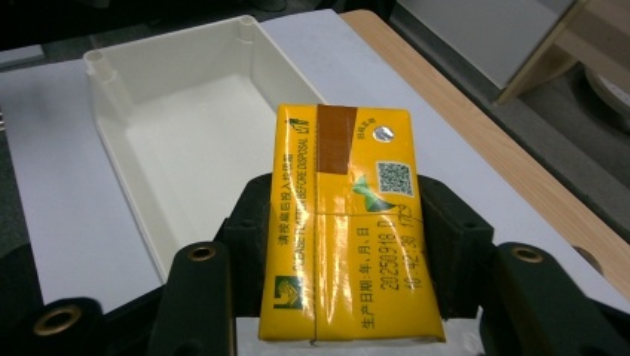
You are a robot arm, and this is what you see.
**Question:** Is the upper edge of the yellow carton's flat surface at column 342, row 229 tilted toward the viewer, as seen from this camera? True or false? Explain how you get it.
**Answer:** Normal (right, down, forward): (0.03, -0.43, -0.90)
Result: False

